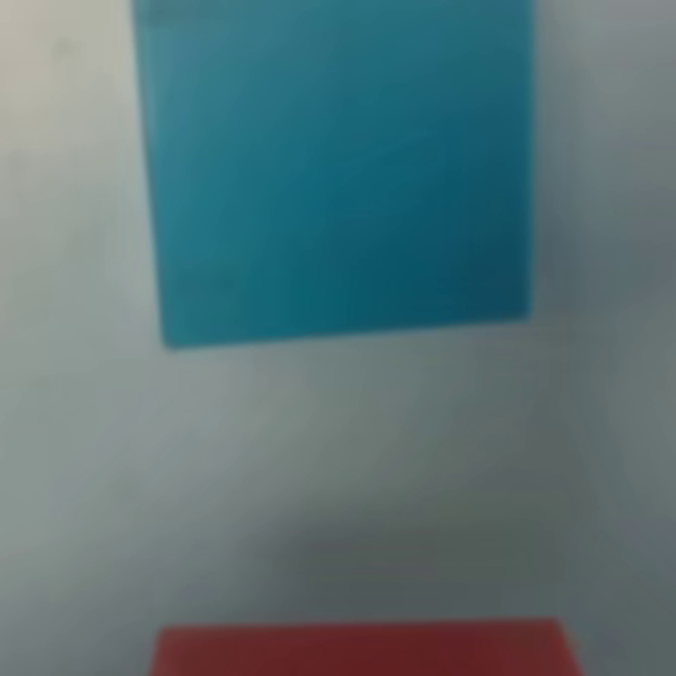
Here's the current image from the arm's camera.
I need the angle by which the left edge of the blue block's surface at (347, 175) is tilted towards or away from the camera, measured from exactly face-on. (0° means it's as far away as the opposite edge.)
Towards the camera by 6 deg
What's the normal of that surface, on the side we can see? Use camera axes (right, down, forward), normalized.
(0.11, 0.14, -0.98)
